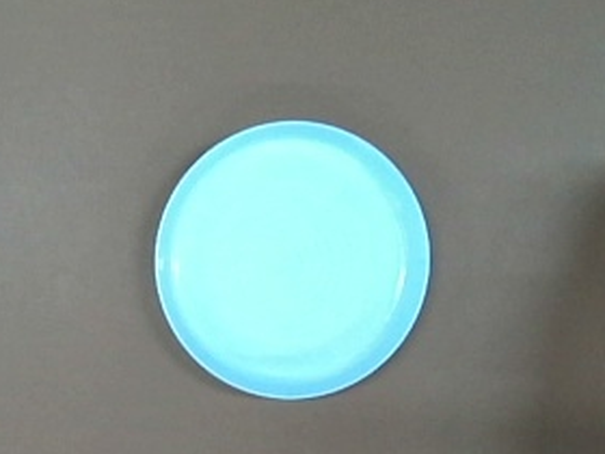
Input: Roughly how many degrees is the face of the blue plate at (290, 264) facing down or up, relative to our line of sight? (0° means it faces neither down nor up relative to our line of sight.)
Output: up by 2°
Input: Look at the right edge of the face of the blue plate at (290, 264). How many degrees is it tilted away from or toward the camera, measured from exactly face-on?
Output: away from the camera by 6°
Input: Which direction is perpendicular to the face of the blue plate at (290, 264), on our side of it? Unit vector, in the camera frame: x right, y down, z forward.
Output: (0.12, -0.07, -0.99)
